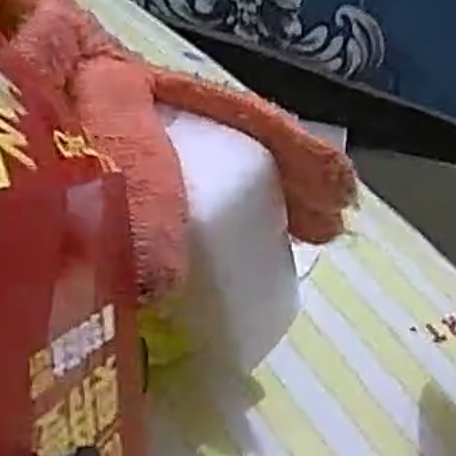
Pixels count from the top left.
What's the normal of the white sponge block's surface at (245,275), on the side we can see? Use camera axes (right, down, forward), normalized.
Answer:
[0.81, 0.25, -0.53]
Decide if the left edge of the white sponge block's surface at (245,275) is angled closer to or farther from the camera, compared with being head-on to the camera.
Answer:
closer to the camera
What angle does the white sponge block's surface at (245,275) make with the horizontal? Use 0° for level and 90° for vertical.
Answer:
76°
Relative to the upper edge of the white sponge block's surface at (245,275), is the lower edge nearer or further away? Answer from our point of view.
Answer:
further away
